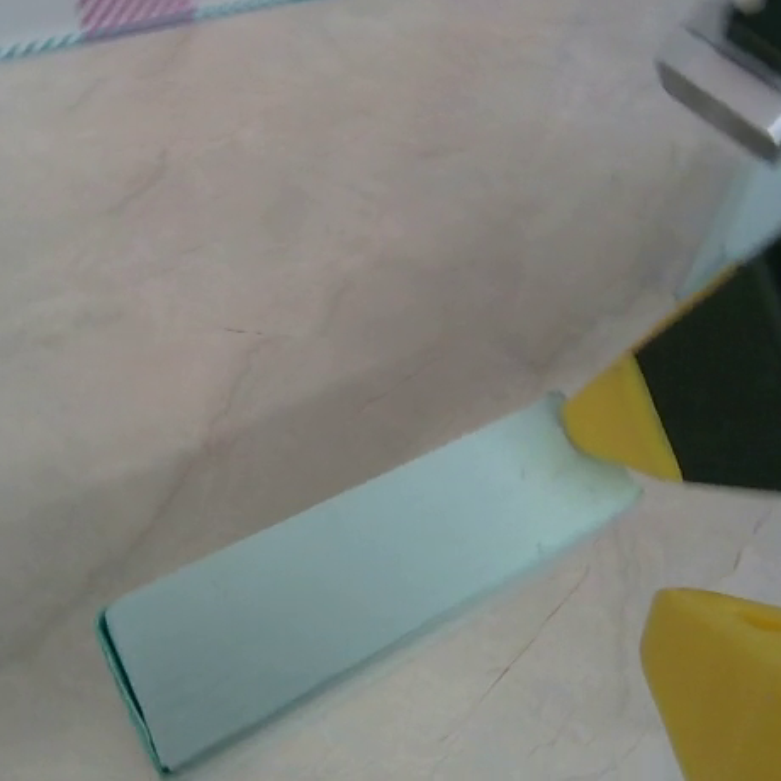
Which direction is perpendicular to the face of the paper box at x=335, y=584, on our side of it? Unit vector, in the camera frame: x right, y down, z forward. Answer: x=0.23, y=-0.54, z=-0.81
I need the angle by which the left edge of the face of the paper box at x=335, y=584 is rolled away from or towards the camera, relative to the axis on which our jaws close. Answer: 7 degrees towards the camera
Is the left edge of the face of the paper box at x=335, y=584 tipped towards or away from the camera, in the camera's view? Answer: Towards the camera
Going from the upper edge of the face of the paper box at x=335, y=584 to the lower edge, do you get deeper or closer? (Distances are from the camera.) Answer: Closer
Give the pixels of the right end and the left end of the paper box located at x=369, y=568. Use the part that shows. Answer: x=607, y=437 and x=122, y=702
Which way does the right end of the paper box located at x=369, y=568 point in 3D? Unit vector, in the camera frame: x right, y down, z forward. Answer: x=0.81, y=-0.35, z=0.47
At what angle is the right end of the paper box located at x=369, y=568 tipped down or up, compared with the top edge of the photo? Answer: 29 degrees up
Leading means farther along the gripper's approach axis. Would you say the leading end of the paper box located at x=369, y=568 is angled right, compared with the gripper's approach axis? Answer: Yes
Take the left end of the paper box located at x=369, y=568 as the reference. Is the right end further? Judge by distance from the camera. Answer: Yes
